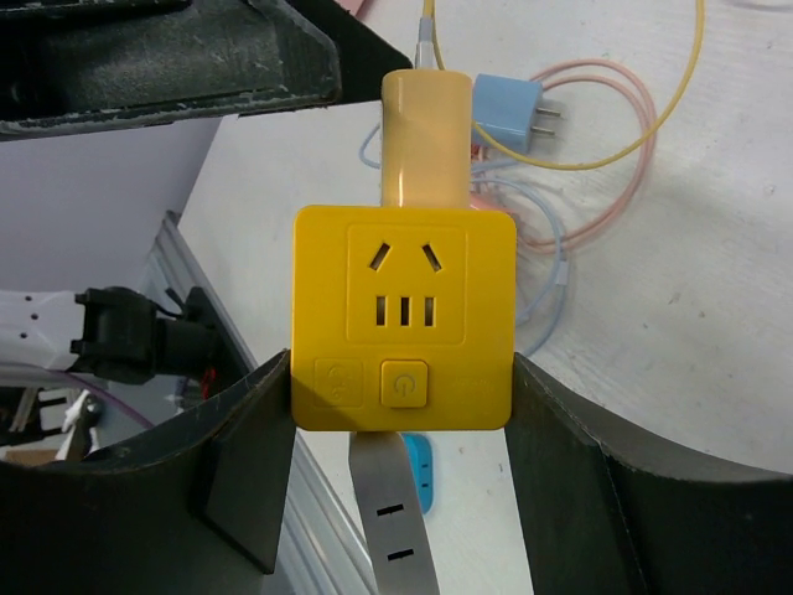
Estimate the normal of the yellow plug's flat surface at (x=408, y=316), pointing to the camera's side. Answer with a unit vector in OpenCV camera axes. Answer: [0.05, -0.02, -1.00]
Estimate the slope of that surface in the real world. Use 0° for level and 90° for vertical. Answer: 48°
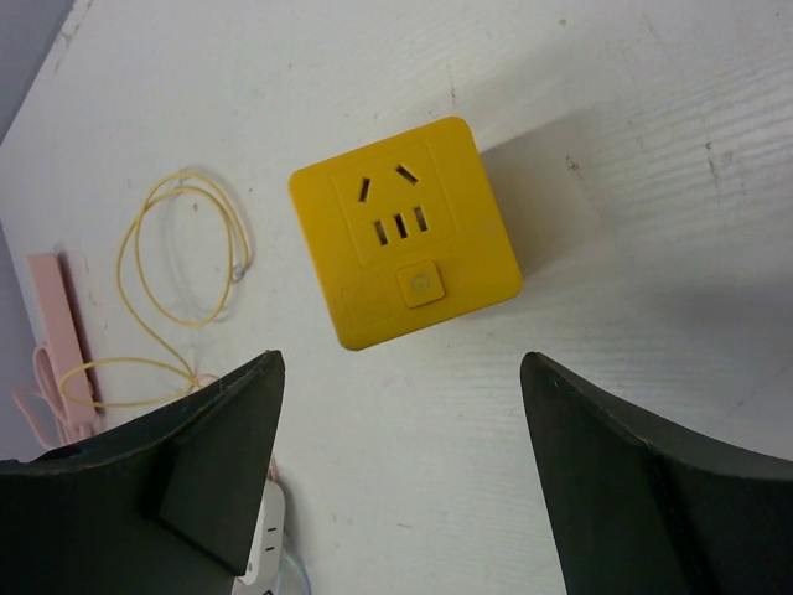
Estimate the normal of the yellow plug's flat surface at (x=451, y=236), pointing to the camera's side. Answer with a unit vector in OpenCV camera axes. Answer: [-0.06, -0.03, -1.00]
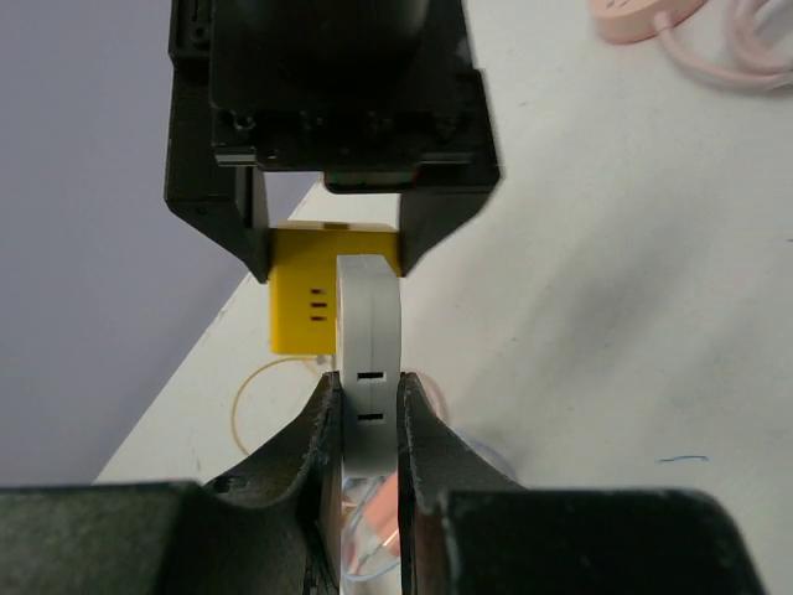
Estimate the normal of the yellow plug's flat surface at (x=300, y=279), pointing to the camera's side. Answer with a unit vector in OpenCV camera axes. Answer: [0.16, 0.35, -0.92]
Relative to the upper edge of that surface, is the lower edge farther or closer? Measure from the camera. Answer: farther
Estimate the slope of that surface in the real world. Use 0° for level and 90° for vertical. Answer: 70°
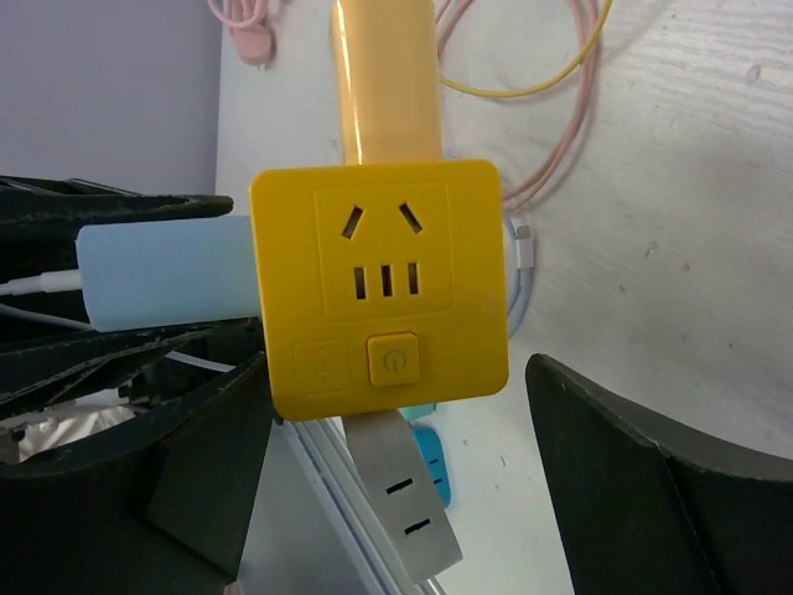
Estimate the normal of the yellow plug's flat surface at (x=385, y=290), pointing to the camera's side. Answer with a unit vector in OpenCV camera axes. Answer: [0.12, 0.15, -0.98]
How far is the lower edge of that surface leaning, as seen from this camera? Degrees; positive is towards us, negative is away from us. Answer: -8
